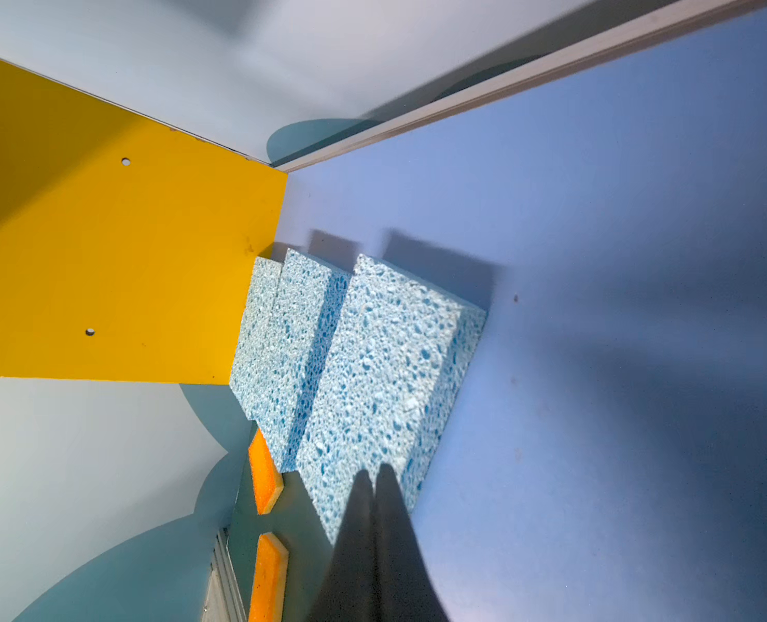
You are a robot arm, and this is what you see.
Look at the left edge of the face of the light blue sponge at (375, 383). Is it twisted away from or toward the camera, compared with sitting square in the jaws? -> Away from the camera
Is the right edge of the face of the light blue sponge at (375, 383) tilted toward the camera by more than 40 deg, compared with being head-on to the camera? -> Yes
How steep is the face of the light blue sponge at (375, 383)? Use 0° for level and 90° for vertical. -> 2 deg
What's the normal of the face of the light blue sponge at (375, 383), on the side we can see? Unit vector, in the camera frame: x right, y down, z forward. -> (-0.76, -0.10, -0.64)
